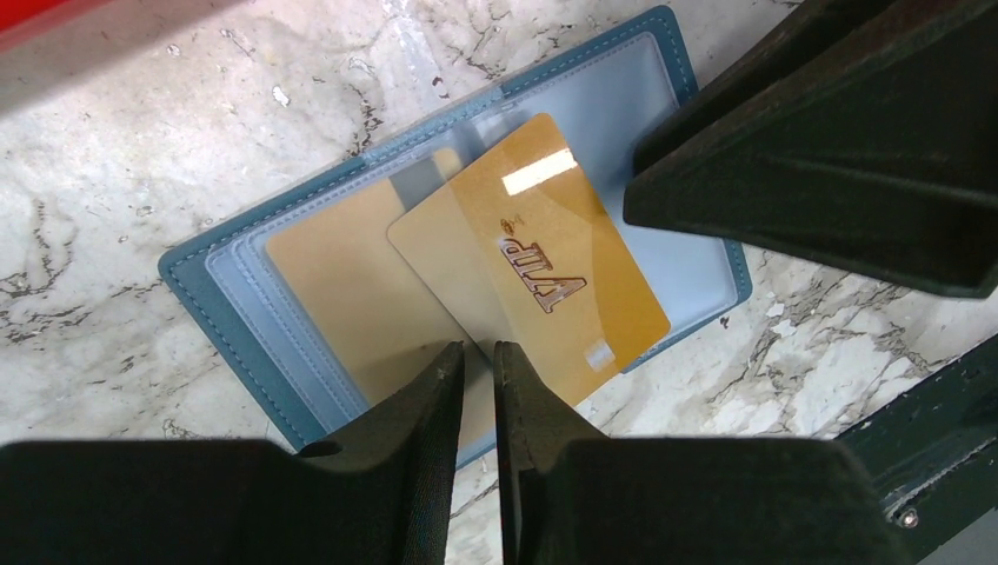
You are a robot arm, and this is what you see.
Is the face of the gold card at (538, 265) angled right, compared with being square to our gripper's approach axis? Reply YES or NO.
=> YES
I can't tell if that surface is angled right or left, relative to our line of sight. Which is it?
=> right
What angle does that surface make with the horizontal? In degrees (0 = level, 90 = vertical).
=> 4°
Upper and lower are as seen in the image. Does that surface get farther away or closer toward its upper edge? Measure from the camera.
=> closer
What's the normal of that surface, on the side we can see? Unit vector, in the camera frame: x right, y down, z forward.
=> [0.25, 0.30, -0.92]
